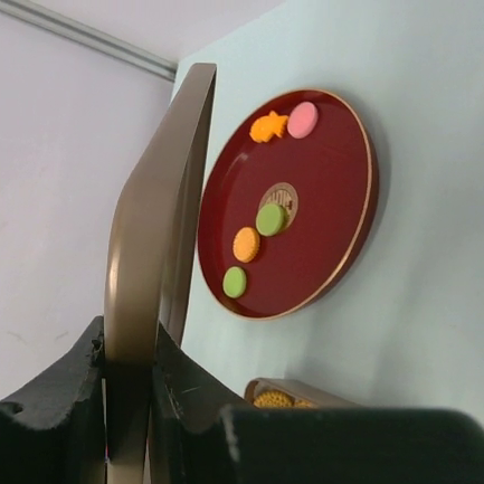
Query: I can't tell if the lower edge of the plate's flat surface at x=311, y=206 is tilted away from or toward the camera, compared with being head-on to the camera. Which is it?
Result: Toward
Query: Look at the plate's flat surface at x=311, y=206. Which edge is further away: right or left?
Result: Left
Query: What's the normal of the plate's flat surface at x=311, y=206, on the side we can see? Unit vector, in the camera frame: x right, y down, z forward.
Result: [-0.76, -0.19, -0.62]
